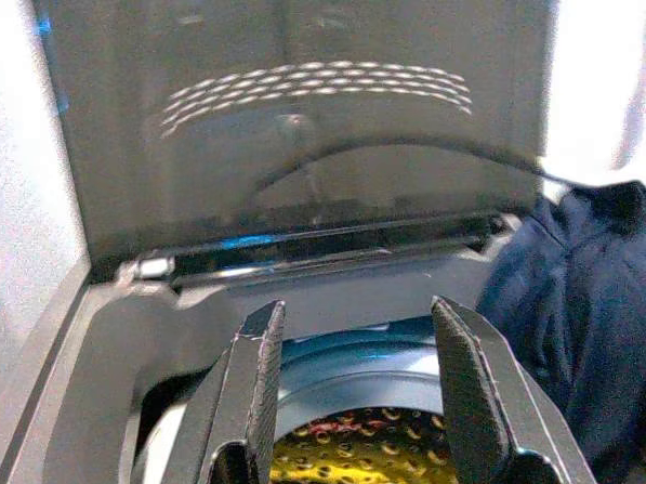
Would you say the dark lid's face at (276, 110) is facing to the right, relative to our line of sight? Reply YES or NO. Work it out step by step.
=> Normal (right, down, forward): x=0.29, y=0.35, z=-0.89
Result: YES
